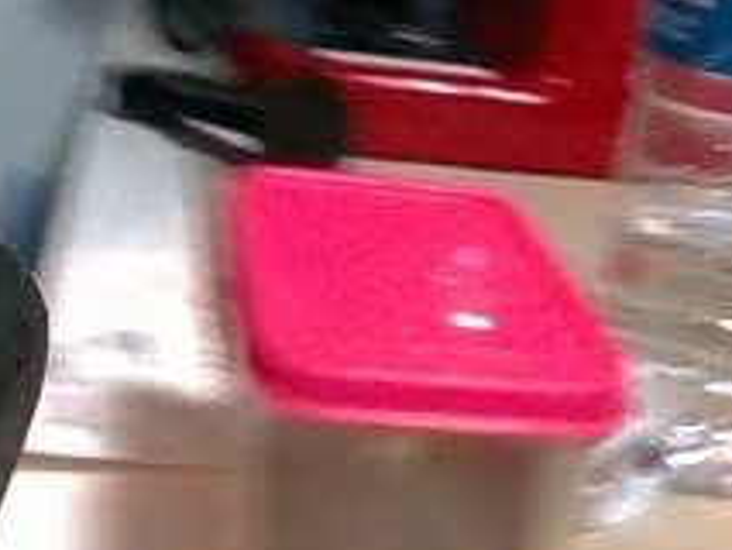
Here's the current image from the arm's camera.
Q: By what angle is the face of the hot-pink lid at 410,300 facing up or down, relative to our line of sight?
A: up by 64°
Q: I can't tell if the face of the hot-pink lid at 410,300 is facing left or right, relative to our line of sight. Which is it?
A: right
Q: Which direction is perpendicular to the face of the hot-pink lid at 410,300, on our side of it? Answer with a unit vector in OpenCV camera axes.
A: (0.15, -0.89, -0.42)
